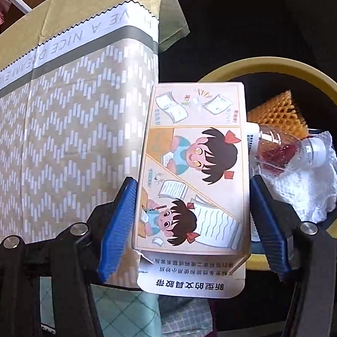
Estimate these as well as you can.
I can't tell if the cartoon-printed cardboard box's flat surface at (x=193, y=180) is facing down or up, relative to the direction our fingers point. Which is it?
up

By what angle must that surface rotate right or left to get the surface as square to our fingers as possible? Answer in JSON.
{"turn": "right", "degrees": 5}

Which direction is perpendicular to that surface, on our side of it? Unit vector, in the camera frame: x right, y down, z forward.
[-0.16, -0.07, -0.99]

